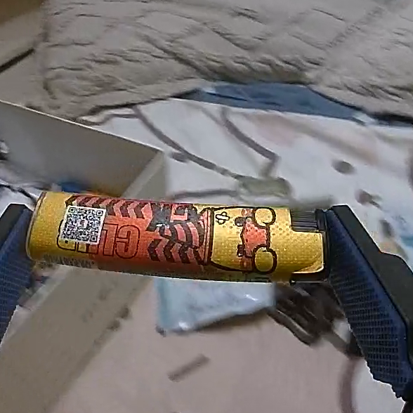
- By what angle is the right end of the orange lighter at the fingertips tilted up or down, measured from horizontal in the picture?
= 6° down
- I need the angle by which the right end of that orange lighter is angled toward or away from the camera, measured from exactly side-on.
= 5° toward the camera
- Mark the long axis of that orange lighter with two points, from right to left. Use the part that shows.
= x=329, y=252 and x=27, y=219
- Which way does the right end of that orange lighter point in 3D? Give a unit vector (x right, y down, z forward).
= x=1.00, y=0.10, z=-0.02
